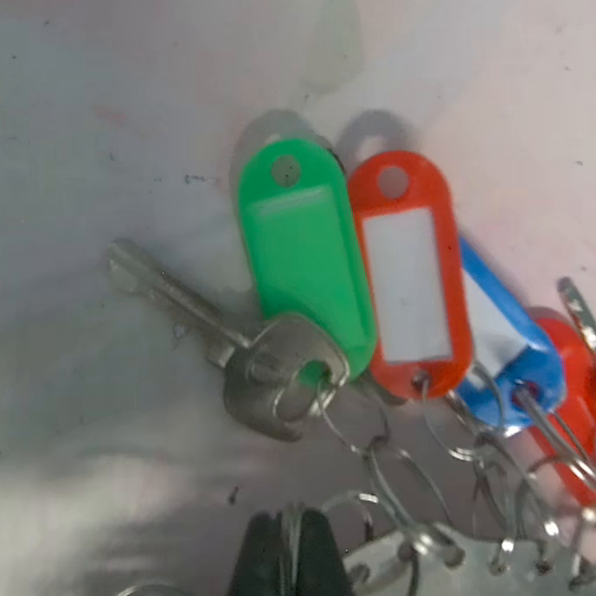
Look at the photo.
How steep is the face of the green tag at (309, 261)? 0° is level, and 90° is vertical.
10 degrees.

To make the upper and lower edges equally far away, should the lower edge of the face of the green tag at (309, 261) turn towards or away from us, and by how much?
Turn it towards us by 10 degrees.

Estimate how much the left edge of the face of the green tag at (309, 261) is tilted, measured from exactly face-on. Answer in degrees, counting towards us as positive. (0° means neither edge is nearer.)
4

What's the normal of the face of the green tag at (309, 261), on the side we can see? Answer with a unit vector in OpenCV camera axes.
x=0.05, y=0.23, z=-0.97

